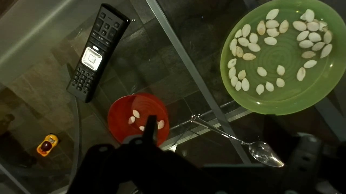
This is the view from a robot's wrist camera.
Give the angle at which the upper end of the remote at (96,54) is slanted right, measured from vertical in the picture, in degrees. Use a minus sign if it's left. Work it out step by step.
Ends: upper (115,8); lower (77,99)
Result: 23

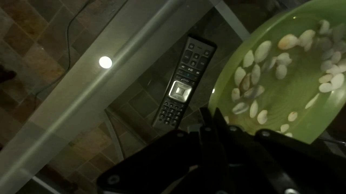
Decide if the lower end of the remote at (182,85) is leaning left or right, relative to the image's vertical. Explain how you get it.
Ends: lower (163,132); upper (201,37)
Result: Left

